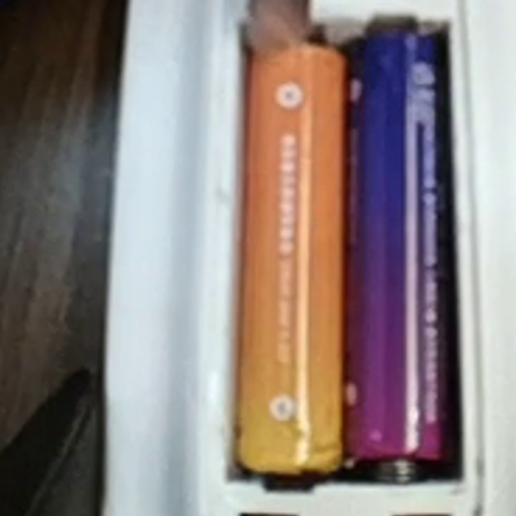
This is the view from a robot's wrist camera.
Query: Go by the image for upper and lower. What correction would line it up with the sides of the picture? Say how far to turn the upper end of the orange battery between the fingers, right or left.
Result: turn it 2° left
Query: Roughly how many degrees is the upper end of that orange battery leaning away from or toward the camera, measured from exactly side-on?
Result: 5° away from the camera
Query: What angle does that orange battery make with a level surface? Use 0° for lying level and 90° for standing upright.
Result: 5°
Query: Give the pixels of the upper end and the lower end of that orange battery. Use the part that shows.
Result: <300, 45> and <285, 476>
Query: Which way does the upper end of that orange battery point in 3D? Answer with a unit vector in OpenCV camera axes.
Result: [0.04, -1.00, 0.08]
